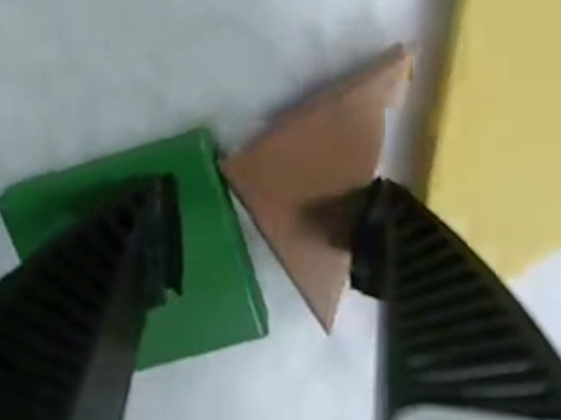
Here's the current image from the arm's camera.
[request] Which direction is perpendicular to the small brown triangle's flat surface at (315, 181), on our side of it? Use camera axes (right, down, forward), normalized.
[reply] [-0.01, 0.35, -0.93]
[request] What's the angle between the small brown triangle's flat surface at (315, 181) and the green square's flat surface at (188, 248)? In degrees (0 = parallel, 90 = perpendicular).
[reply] 2°
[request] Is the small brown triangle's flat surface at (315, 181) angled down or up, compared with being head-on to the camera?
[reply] Down
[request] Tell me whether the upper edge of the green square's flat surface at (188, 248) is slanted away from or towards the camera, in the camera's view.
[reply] Towards
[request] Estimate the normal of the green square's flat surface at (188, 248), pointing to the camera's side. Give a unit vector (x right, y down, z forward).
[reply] [-0.04, 0.35, -0.94]
